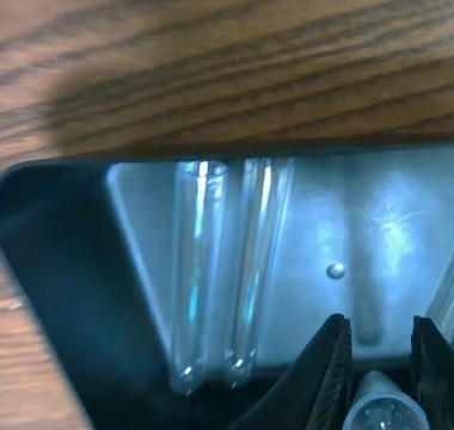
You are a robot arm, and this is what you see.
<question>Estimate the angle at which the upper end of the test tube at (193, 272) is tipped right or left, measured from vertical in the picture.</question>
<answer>right by 5°</answer>
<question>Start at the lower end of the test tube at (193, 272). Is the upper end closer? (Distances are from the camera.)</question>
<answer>yep</answer>
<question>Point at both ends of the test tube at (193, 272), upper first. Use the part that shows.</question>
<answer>(202, 160) and (183, 394)</answer>
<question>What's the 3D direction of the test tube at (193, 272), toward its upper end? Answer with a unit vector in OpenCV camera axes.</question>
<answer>(0.10, -0.90, -0.42)</answer>
